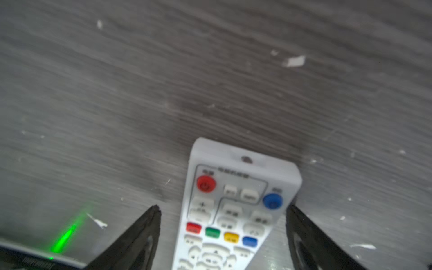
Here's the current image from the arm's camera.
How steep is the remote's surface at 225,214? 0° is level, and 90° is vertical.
4 degrees
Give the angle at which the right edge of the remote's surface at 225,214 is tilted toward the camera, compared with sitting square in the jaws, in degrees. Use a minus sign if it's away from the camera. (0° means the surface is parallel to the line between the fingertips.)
6
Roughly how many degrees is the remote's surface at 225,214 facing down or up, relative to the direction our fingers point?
down by 1 degree
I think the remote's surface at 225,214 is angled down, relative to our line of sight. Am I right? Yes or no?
yes
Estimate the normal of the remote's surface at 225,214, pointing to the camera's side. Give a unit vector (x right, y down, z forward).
[-0.13, 0.50, -0.86]
